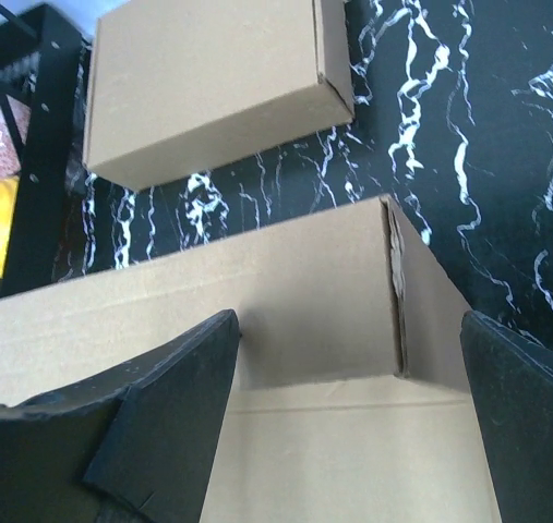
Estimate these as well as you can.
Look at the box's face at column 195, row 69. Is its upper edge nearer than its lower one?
No.
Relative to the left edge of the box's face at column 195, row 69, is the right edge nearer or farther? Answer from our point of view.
Nearer.
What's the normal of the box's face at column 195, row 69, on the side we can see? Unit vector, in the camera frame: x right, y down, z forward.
(-0.54, -0.21, -0.82)
